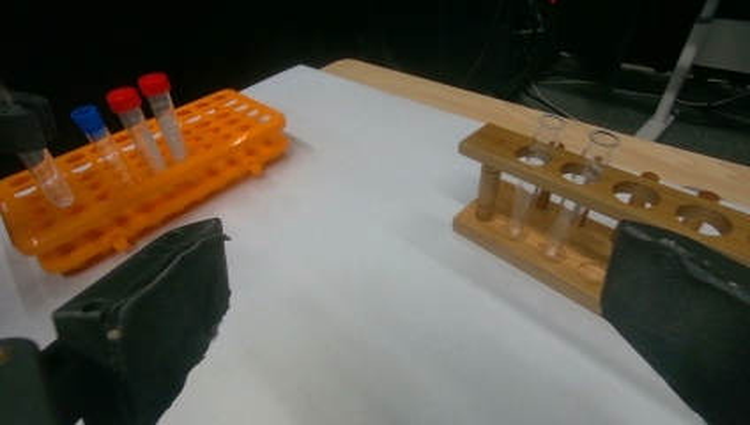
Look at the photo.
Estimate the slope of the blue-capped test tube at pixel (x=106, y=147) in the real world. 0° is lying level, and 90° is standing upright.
74 degrees
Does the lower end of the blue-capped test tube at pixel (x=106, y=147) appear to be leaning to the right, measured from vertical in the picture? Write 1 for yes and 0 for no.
1
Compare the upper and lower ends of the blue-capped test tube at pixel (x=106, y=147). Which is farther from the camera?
lower
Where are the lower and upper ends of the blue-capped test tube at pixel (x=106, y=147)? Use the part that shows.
(x=130, y=185) and (x=80, y=107)
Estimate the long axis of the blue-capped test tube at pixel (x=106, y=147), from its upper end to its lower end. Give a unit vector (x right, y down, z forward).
(-0.09, 0.59, 0.80)
